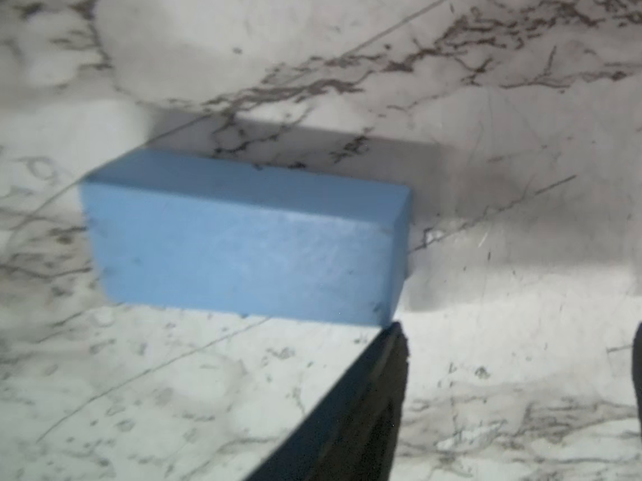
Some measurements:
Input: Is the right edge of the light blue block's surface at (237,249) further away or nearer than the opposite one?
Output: nearer
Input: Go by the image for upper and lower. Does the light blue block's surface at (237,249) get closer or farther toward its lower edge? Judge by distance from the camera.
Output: farther
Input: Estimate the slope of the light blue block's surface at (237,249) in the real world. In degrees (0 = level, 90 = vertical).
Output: 3°
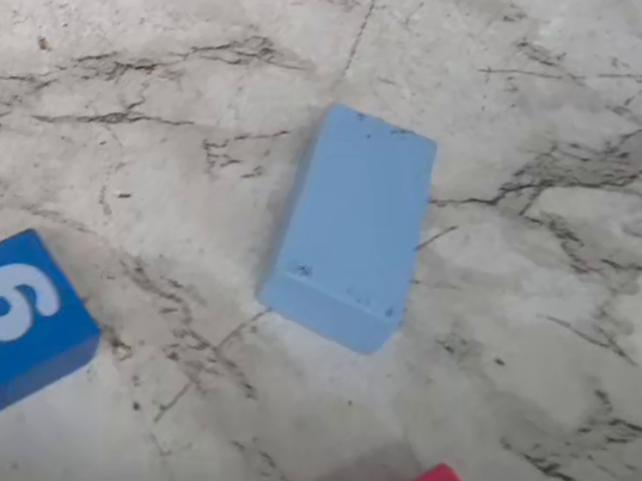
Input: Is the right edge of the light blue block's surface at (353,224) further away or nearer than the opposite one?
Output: further away
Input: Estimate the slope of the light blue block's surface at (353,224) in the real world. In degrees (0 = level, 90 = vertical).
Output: 1°
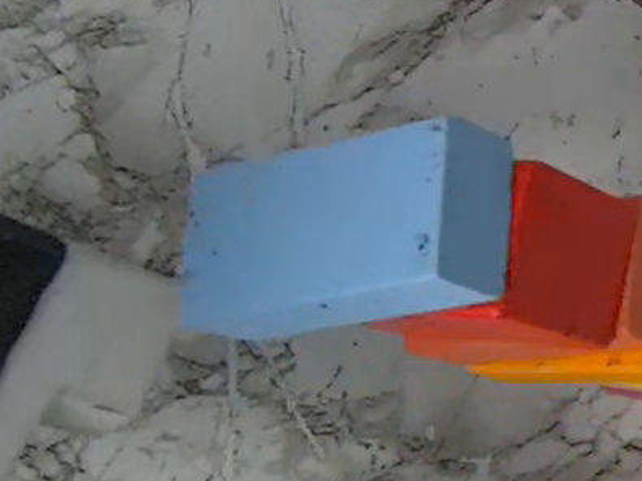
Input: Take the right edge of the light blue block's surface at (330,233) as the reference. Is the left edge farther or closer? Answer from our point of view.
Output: farther
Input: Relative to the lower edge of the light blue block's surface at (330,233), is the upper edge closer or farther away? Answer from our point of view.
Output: farther away
